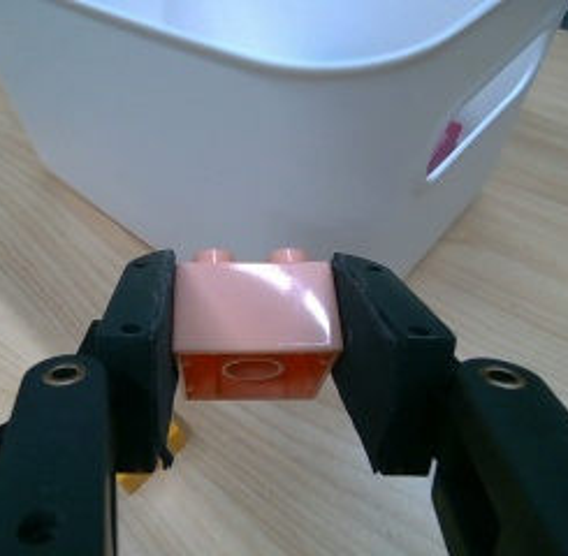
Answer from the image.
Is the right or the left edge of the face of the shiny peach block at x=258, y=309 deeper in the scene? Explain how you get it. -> Normal (right, down, forward): (0.18, -0.56, -0.81)
Result: The right edge
